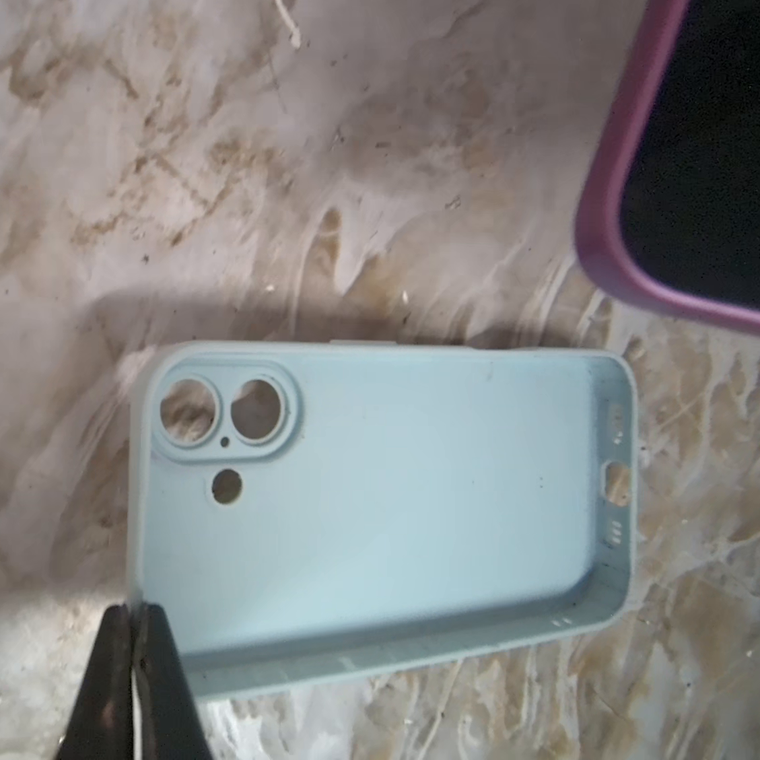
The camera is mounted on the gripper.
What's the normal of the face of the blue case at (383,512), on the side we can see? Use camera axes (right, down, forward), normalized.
(0.67, 0.07, -0.74)
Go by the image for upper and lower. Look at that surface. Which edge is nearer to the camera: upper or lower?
Upper.
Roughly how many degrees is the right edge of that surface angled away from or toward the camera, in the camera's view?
44 degrees away.
